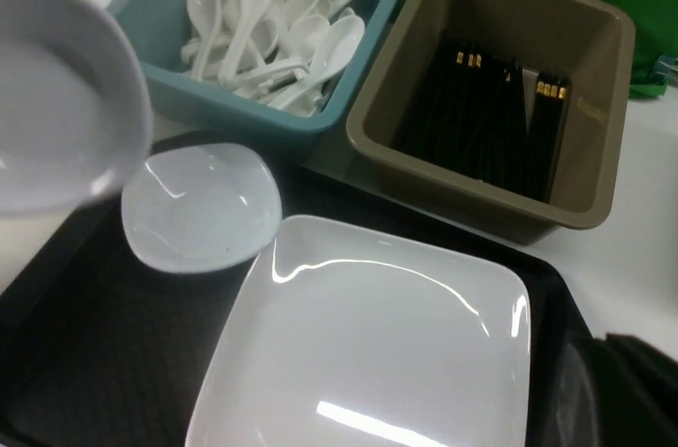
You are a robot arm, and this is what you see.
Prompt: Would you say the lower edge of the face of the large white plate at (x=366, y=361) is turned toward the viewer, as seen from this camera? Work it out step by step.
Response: Normal (right, down, forward): (0.05, -0.54, -0.84)
Result: yes

